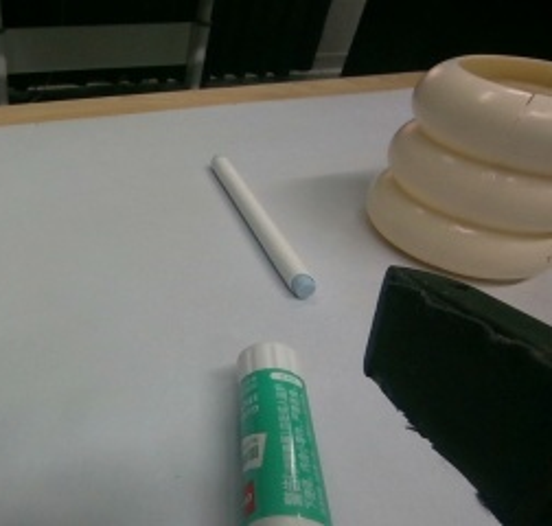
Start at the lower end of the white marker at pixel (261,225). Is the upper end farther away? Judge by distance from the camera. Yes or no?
Yes.

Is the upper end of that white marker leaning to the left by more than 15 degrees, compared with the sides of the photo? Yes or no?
Yes.

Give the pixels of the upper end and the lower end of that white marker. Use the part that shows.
(215,156) and (308,296)

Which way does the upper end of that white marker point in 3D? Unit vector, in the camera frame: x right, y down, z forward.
(-0.37, -0.63, 0.68)

